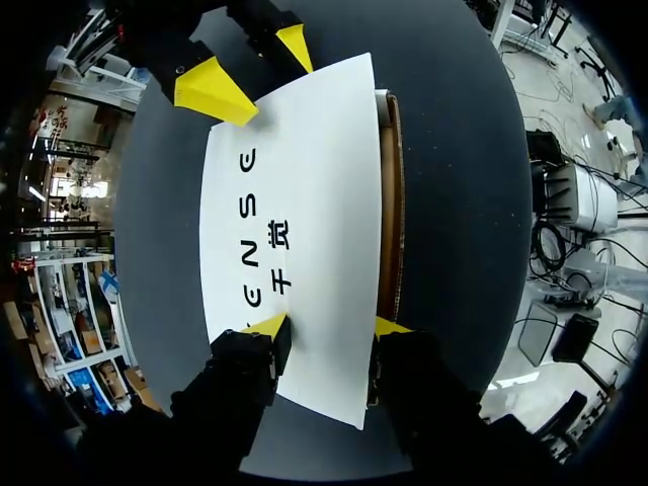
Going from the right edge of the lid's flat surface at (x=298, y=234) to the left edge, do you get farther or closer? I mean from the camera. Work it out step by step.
Normal (right, down, forward): [-0.49, 0.08, -0.87]
Result: farther

